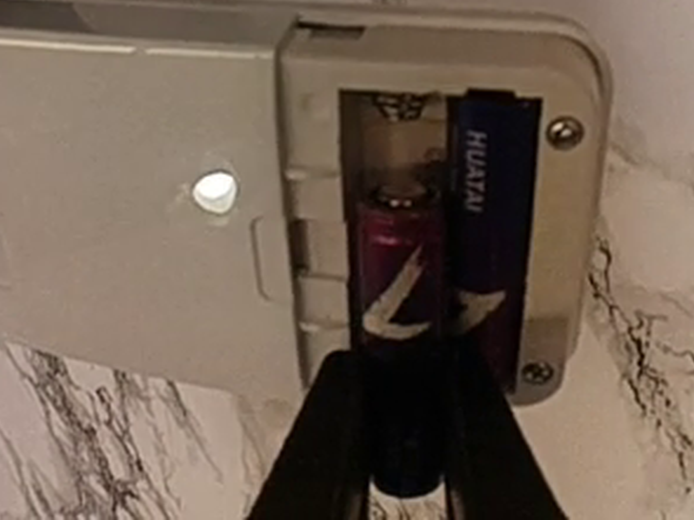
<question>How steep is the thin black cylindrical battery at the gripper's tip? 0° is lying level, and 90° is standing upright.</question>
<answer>10°</answer>
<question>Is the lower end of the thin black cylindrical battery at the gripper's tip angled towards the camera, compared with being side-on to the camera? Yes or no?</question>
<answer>No</answer>
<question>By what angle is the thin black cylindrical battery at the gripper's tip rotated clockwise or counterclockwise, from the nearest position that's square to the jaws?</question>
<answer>0°</answer>
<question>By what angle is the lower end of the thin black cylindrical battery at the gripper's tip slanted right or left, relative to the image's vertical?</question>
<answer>Right by 1°</answer>
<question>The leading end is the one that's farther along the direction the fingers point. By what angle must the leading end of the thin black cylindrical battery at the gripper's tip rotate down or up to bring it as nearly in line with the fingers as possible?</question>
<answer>Turn it down by 63°</answer>
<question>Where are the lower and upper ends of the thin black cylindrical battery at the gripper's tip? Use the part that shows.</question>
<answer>[407, 497] and [399, 179]</answer>
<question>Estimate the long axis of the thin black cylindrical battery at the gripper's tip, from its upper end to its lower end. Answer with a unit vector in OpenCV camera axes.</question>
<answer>(0.03, 0.95, 0.31)</answer>
